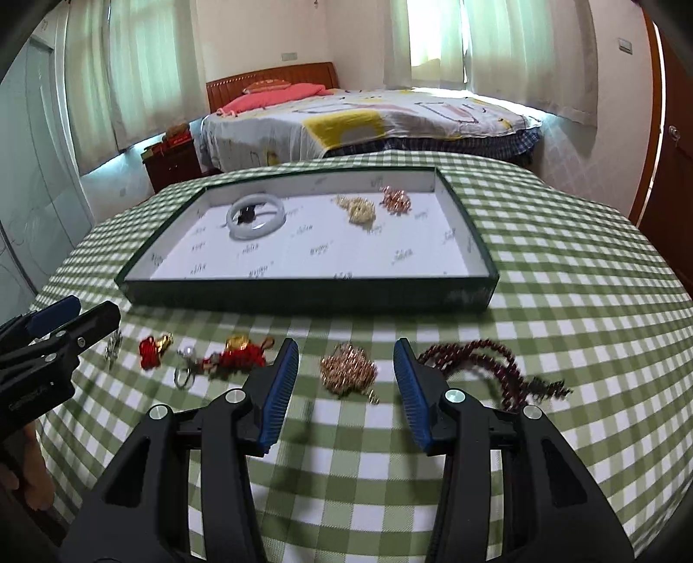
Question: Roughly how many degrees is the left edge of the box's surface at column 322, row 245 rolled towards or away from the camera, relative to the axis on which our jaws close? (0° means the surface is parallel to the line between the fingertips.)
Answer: 5° away

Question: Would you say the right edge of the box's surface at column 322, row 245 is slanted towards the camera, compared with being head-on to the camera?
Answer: Yes

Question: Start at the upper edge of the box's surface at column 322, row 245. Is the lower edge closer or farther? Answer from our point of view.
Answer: Closer

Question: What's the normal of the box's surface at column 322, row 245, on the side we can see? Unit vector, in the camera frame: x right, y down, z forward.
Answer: x=-0.09, y=-0.73, z=-0.68

